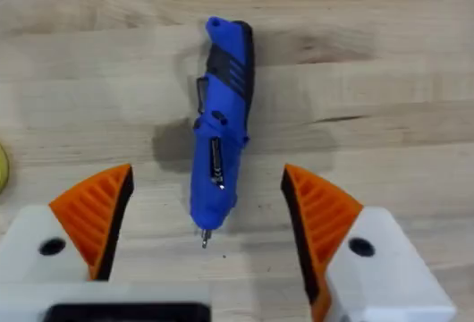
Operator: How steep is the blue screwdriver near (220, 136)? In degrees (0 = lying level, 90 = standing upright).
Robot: 3°
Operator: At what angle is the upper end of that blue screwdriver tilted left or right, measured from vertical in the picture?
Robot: Right by 7°
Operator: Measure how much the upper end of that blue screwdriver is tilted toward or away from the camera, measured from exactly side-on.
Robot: Toward by 5°
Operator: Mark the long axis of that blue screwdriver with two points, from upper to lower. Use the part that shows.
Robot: (234, 19) and (206, 247)
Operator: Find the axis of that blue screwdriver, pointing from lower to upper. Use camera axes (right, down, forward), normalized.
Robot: [0.13, -0.98, -0.15]
